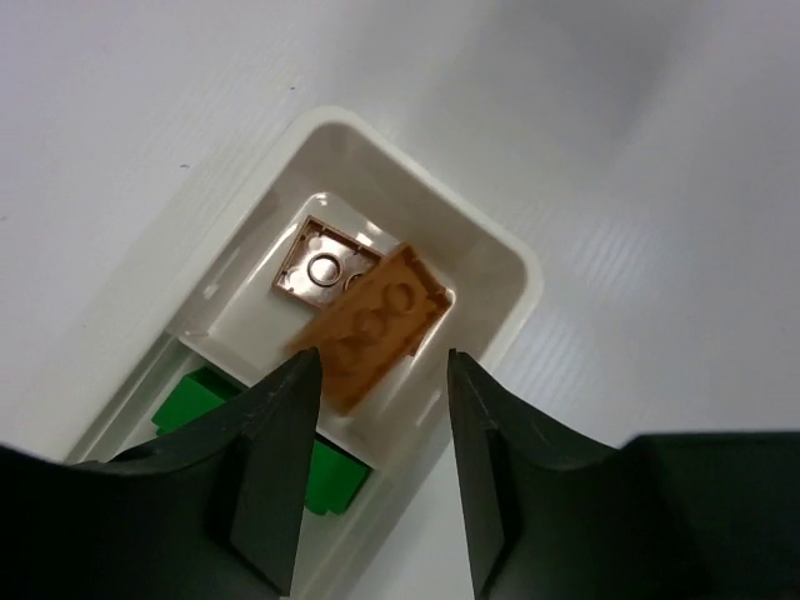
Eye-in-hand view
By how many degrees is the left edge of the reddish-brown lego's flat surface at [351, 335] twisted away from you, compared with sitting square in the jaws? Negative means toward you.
-20

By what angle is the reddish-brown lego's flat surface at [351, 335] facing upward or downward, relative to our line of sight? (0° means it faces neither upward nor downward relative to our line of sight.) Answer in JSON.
{"direction": "up", "degrees": 2}

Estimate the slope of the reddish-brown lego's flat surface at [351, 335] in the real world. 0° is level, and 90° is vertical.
10°.

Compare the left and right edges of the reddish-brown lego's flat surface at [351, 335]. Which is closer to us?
Left.

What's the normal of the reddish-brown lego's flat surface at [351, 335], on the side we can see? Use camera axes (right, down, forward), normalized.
[0.34, -0.11, -0.94]

